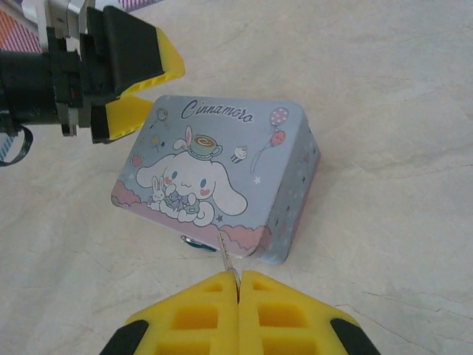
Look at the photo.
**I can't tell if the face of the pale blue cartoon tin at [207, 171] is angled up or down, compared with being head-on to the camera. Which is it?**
up

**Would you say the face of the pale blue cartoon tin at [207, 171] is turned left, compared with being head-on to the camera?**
yes

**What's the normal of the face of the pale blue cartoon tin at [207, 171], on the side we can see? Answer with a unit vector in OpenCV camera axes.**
(-0.41, -0.36, -0.84)

